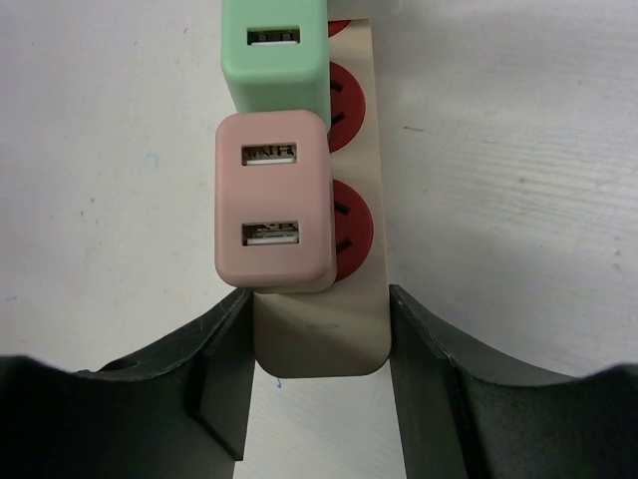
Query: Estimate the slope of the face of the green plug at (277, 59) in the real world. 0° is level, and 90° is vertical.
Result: 30 degrees.
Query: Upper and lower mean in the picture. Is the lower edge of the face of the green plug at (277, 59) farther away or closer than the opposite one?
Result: Closer.
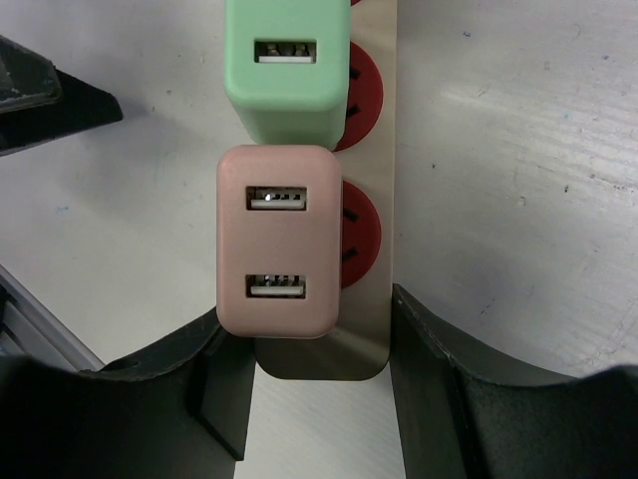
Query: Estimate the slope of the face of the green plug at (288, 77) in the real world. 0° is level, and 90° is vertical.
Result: 24 degrees.
